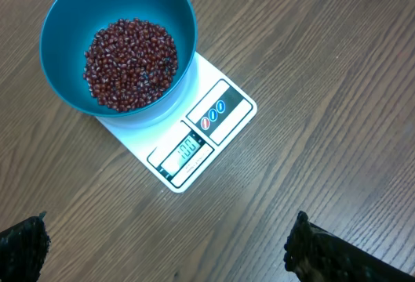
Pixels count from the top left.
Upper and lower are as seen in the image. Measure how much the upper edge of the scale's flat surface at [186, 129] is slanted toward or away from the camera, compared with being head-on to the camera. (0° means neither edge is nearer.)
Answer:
7° away from the camera
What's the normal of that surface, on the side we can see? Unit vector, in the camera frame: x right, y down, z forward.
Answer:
(0.08, -0.08, -0.99)
